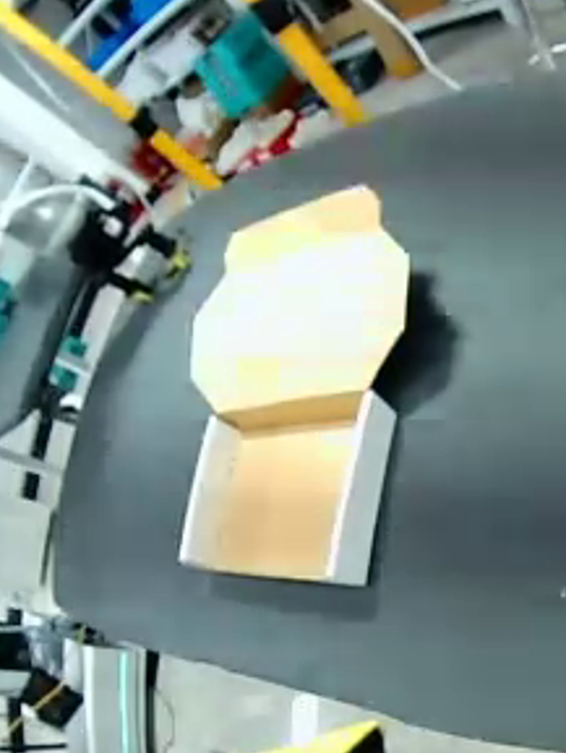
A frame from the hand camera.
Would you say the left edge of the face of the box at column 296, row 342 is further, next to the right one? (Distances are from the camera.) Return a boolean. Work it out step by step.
Normal (right, down, forward): (-0.69, -0.12, -0.71)
Result: True

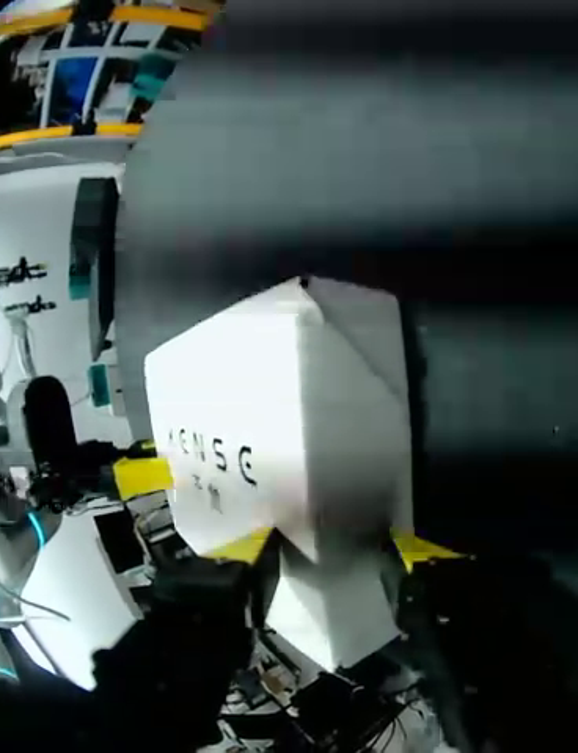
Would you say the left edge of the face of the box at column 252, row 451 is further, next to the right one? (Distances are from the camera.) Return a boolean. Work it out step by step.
Normal (right, down, forward): (-0.80, 0.10, -0.59)
Result: True

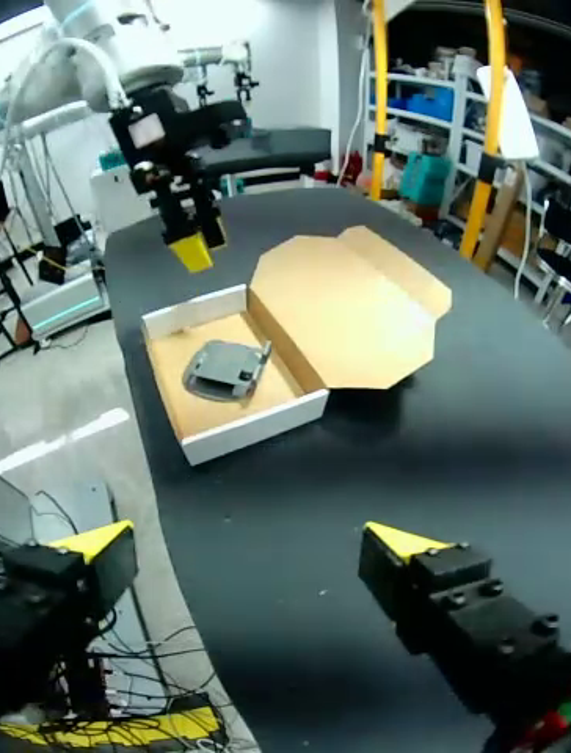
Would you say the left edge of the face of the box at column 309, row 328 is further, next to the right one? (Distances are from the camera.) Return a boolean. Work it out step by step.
Normal (right, down, forward): (-0.22, -0.50, -0.83)
Result: True

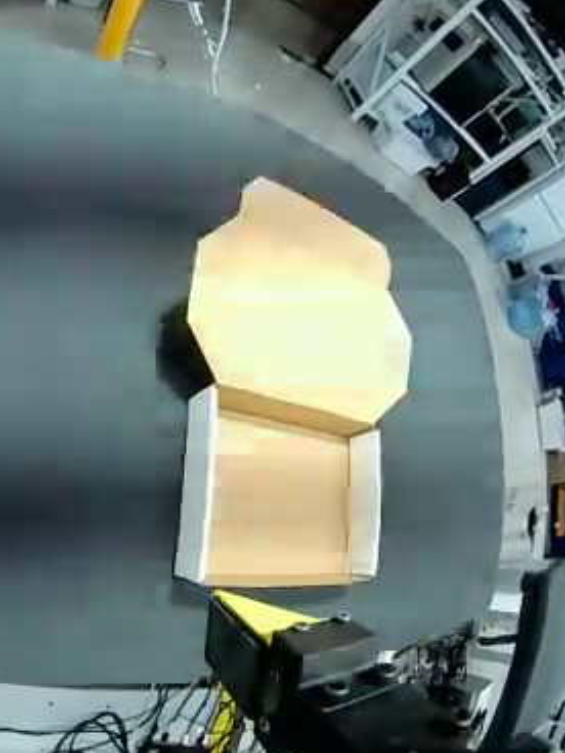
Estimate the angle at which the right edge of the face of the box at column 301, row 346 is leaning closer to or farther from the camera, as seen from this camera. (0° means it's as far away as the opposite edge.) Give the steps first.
Normal (right, down, forward): (0.62, 0.04, -0.78)
Result: Farther by 41°.

